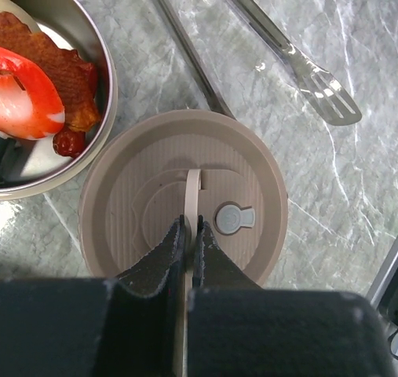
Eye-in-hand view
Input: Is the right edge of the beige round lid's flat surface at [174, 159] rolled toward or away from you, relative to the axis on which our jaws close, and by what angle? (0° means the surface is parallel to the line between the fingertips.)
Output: 17° away
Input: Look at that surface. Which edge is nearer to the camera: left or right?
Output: left
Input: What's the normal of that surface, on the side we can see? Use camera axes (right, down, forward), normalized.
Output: x=0.25, y=-0.04, z=-0.97
